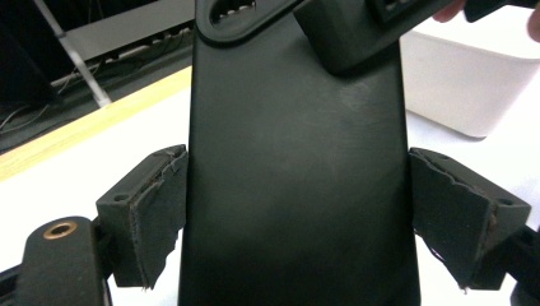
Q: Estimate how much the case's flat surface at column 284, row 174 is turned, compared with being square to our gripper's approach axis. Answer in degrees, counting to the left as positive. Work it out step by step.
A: Normal (right, down, forward): [-0.03, -0.25, -0.97]
Fingers: [0.00, -0.30, 0.95]
Result: 2
